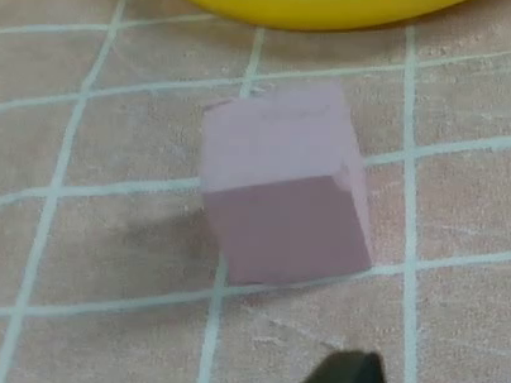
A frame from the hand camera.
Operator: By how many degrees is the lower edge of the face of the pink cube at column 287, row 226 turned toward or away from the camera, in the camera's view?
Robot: away by 45°
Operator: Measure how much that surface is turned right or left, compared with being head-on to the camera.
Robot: left by 3°
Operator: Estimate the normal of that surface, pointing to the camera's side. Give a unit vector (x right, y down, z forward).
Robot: [-0.06, 0.69, -0.73]
